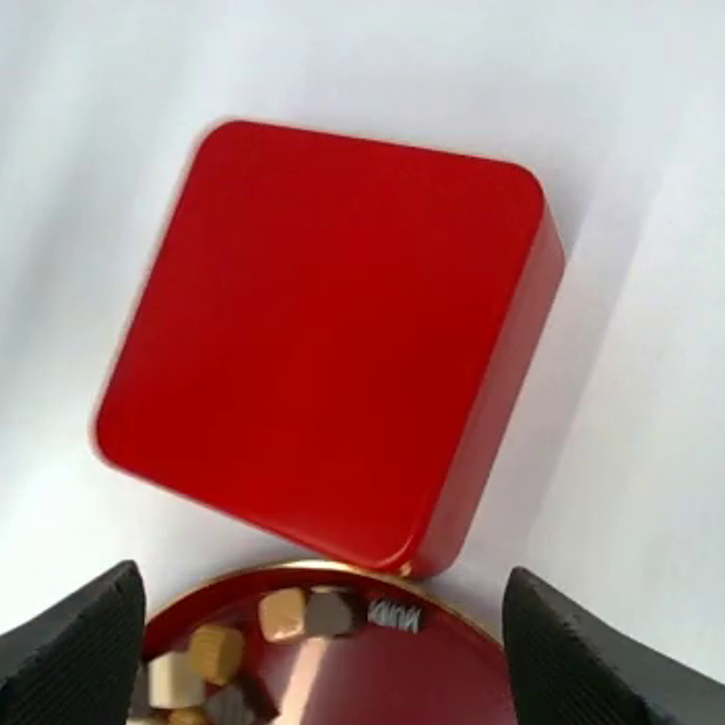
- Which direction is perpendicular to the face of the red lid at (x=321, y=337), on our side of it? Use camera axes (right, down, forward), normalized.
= (-0.34, -0.28, -0.90)
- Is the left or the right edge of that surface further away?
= the left edge
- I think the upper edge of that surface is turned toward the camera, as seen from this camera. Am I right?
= no
